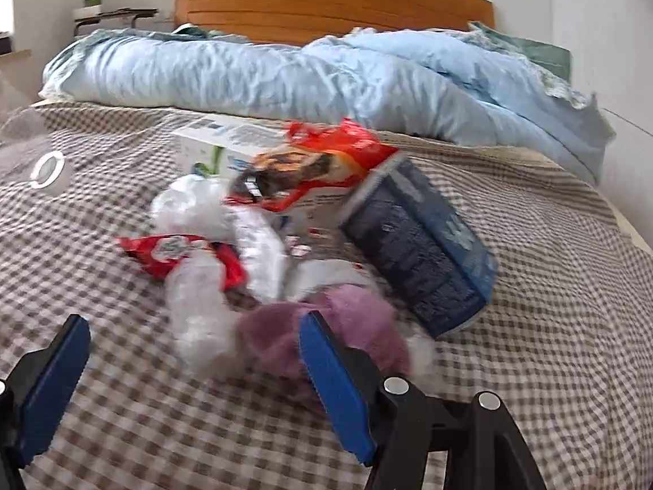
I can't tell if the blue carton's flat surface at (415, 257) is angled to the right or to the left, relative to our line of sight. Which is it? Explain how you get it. Normal (right, down, forward): x=-0.50, y=0.41, z=-0.77
Result: Left.
